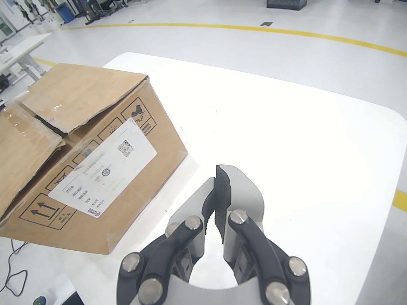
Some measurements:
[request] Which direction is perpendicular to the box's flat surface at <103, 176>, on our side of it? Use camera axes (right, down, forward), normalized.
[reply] x=0.75, y=0.28, z=-0.60
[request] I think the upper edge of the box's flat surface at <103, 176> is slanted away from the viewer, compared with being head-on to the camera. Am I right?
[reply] no
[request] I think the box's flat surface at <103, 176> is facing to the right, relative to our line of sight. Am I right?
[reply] yes
